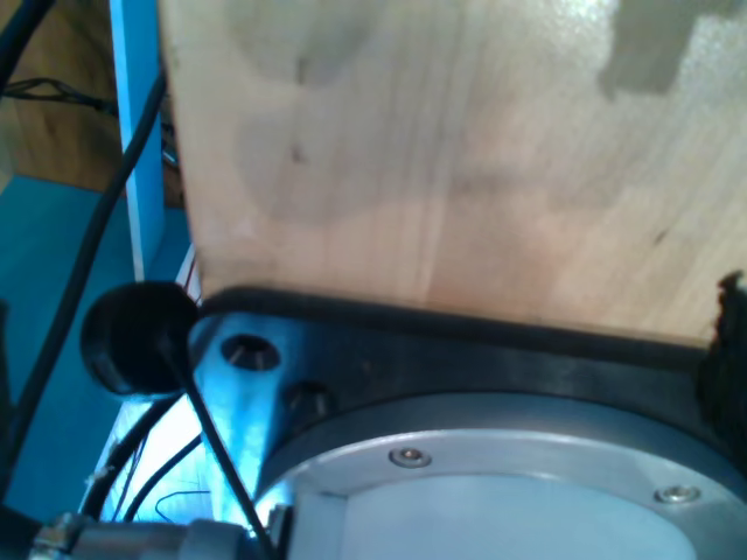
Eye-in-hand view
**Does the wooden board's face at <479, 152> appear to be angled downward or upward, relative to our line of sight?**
down

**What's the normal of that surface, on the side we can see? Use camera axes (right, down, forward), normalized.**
(-0.09, 0.72, -0.68)

